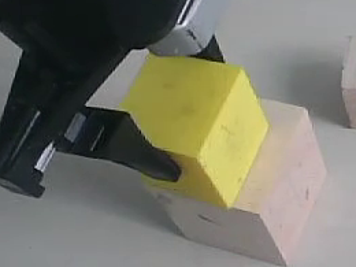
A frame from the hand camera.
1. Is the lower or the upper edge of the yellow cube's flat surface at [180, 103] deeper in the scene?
Upper.
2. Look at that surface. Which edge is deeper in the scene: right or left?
Left.
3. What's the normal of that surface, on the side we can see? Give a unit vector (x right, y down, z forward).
(-0.36, -0.52, -0.77)
